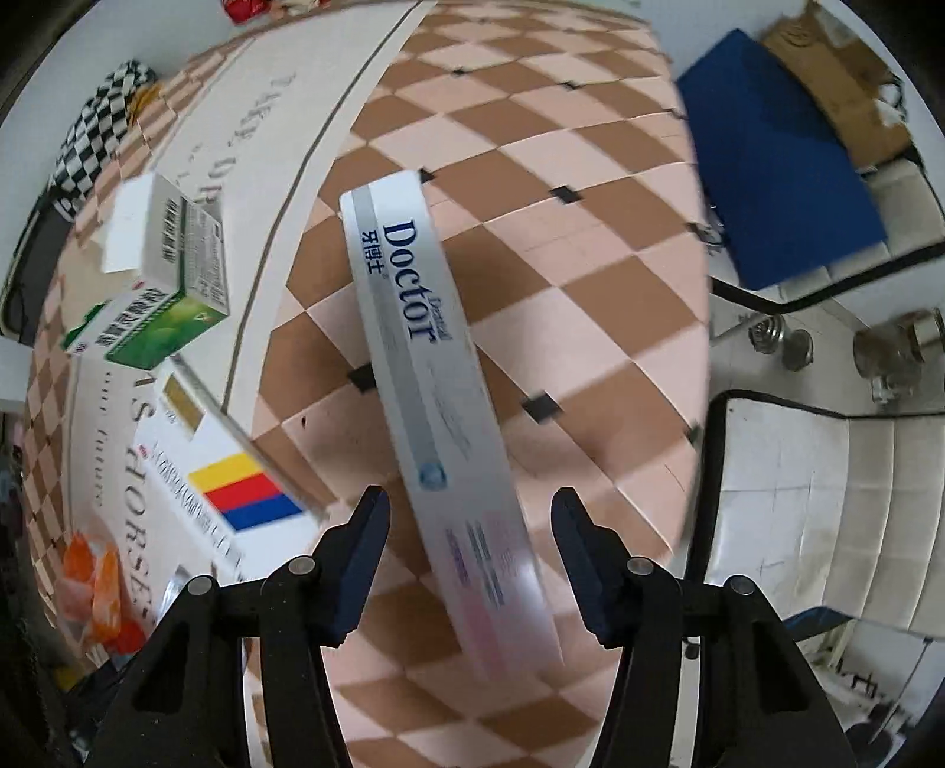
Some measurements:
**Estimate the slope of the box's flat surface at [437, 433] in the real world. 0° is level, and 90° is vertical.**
2 degrees.

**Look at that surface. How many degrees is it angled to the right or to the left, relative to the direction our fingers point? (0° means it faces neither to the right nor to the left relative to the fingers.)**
0 degrees.

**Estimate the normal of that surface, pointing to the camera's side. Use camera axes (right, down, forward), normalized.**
[0.00, -0.12, -0.99]

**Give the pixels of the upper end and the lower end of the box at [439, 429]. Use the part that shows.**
[380, 176] and [511, 677]

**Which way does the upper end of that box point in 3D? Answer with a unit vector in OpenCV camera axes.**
[-0.26, -0.96, 0.12]

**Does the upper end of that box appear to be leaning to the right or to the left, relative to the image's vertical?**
Left.

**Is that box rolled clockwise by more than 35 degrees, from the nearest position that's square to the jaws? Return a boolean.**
False

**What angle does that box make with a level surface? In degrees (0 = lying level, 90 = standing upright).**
1 degree.

